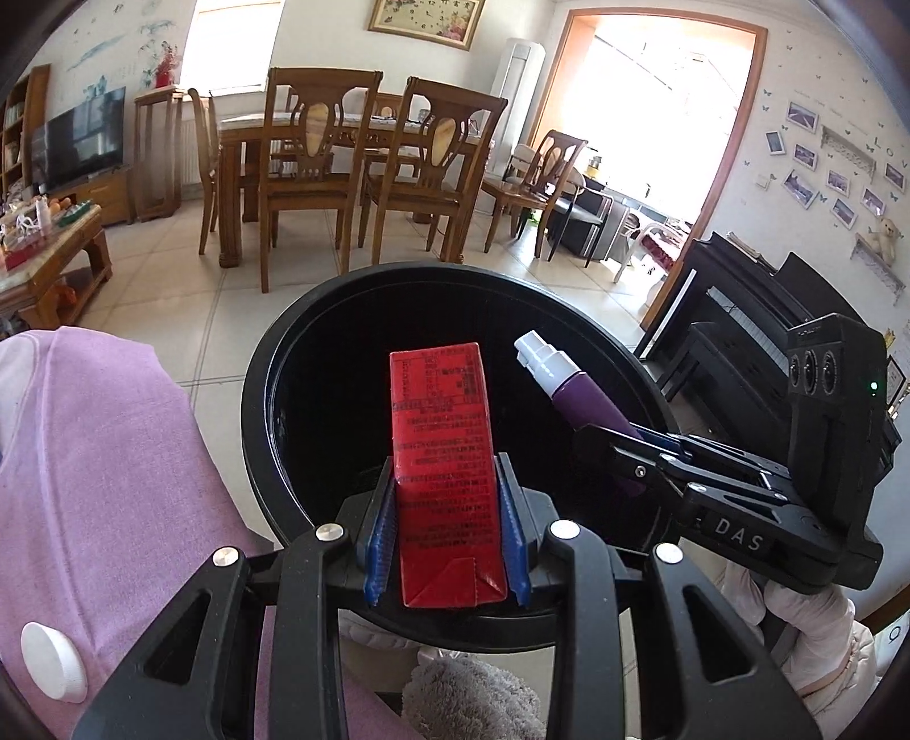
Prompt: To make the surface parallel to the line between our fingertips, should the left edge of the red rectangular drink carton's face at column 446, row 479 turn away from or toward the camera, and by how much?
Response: Turn it toward the camera by 5°

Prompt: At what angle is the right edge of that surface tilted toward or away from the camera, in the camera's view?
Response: Toward the camera by 5°

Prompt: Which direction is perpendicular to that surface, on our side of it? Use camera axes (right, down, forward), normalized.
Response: (-0.06, -0.34, -0.94)

